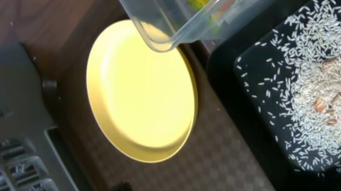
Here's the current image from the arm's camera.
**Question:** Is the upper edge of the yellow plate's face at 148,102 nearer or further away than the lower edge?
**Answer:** Nearer

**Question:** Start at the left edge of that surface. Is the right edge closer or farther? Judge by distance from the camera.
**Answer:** Closer

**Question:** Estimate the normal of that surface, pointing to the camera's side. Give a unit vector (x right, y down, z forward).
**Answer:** x=-0.65, y=0.17, z=-0.74

